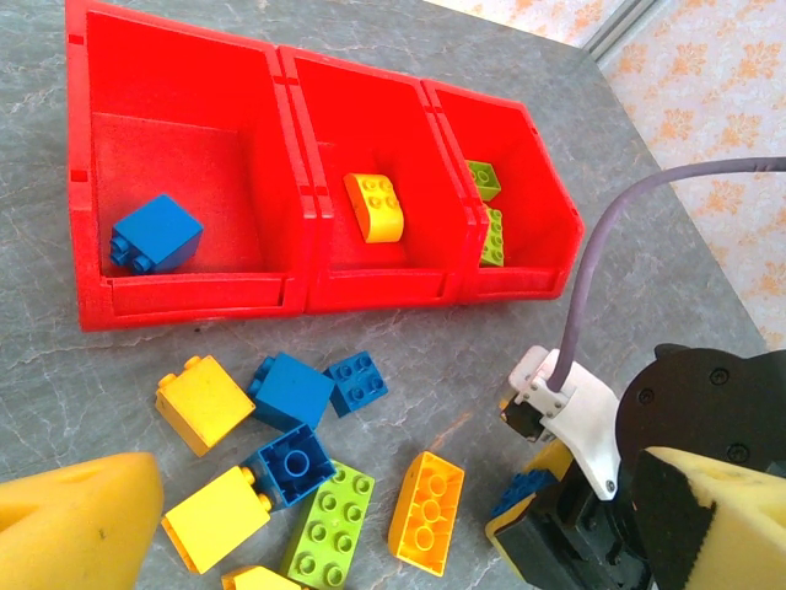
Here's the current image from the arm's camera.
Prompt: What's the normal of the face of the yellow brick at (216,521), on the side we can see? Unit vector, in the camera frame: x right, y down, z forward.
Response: [0.47, -0.44, -0.77]

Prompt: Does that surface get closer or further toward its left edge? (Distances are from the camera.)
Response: closer

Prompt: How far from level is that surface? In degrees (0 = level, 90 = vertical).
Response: 0 degrees

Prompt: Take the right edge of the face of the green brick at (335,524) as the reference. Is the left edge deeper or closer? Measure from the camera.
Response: closer

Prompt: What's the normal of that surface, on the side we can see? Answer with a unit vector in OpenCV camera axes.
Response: [0.47, -0.44, -0.76]

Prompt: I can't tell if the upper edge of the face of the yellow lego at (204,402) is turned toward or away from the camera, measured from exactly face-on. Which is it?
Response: away from the camera

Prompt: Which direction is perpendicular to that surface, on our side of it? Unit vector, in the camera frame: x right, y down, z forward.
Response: [0.46, -0.44, -0.77]

